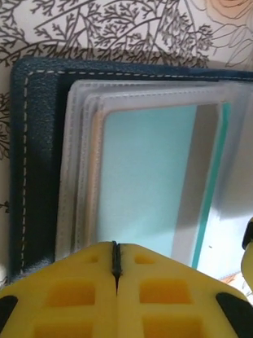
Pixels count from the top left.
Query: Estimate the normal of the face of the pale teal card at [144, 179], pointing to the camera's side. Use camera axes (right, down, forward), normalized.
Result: x=0.59, y=0.38, z=-0.71
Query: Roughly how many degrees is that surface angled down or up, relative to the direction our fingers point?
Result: 2 degrees up
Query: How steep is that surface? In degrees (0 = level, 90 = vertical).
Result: 0 degrees
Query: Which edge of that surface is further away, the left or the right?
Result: Right
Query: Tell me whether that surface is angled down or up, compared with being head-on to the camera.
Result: Down
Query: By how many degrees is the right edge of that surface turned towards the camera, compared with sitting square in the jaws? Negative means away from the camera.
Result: -34
